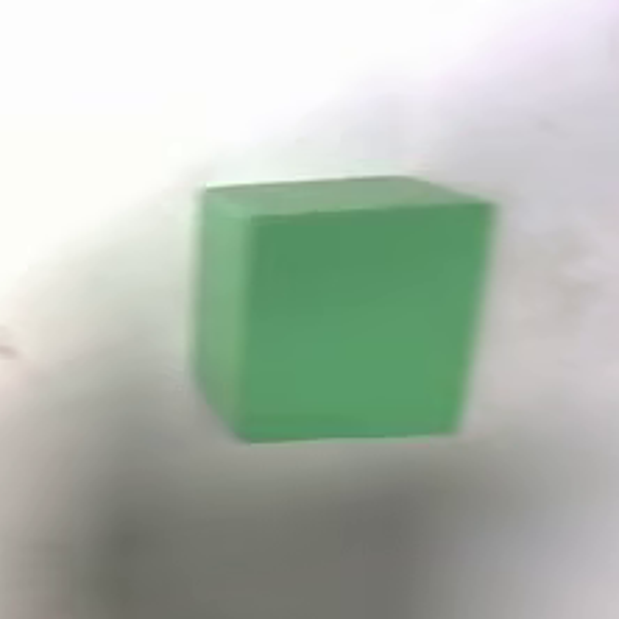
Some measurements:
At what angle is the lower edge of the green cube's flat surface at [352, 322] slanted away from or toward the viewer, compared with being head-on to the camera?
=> Away by 16 deg.
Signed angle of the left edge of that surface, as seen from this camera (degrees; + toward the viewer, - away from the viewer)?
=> 17
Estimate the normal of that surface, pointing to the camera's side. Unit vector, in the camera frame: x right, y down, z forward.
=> [0.26, 0.25, -0.93]
